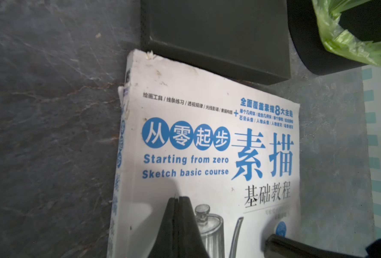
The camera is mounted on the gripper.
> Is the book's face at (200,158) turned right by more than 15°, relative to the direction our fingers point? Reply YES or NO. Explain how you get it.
Normal (right, down, forward): (0.53, -0.02, -0.85)
Fingers: (-0.08, -0.47, 0.88)
Result: YES
